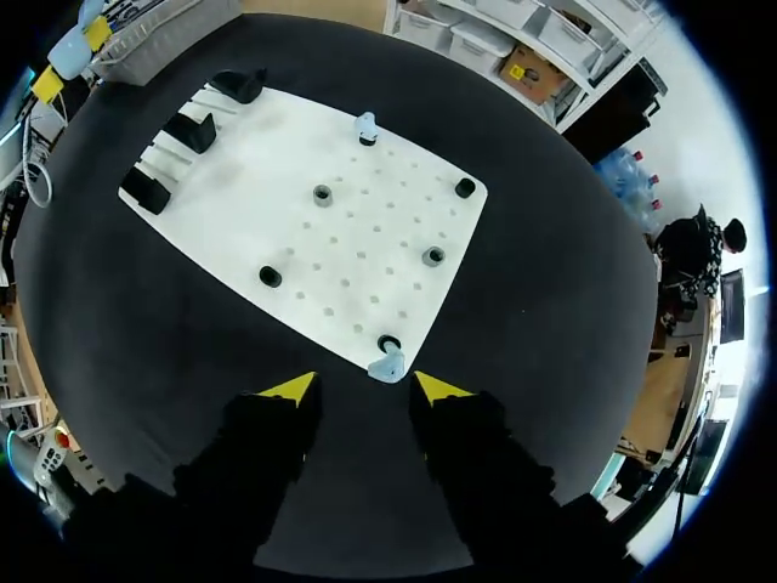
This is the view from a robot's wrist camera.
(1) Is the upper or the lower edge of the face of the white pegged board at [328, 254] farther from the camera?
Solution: the upper edge
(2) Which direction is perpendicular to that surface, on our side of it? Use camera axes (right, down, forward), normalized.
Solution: (0.18, -0.11, -0.98)
